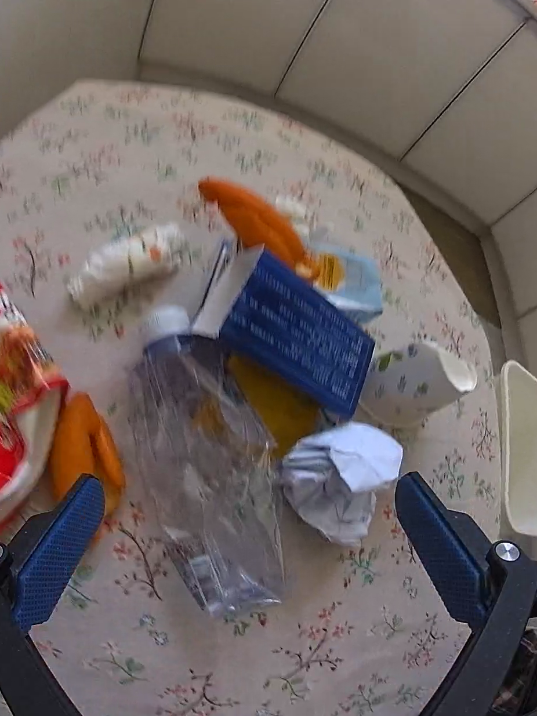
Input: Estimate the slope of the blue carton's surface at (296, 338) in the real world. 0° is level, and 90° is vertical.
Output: 24 degrees
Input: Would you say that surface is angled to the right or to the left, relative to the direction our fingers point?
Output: Right
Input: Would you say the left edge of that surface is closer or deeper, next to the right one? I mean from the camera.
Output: Closer
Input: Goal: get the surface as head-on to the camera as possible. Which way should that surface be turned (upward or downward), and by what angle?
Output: Turn it down by 3 degrees
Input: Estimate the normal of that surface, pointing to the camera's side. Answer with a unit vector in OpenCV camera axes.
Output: x=0.60, y=0.00, z=-0.80
